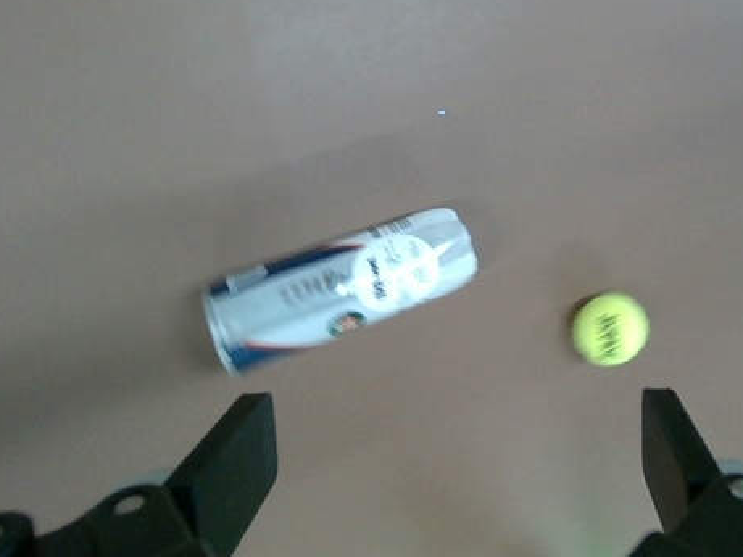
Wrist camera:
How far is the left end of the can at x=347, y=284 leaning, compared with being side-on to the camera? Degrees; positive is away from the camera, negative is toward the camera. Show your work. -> Ends: left x=211, y=336; right x=469, y=236
Axis, right to left (right, down, forward): x=-0.93, y=0.35, z=-0.13
Result: -5
